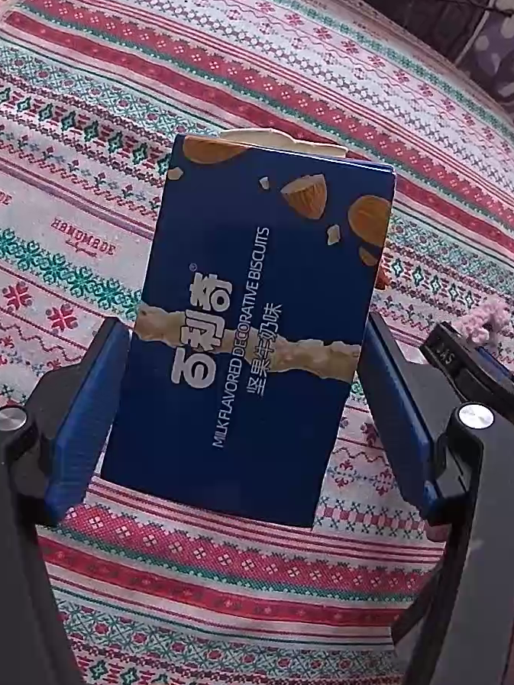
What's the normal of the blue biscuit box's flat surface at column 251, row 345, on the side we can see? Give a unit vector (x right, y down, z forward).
[-0.01, 0.16, -0.99]
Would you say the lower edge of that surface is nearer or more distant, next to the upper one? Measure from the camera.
More distant.
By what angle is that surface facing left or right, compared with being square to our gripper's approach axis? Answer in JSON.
{"direction": "left", "degrees": 3}
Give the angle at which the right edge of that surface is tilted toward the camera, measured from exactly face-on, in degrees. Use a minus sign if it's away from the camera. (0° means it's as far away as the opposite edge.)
1
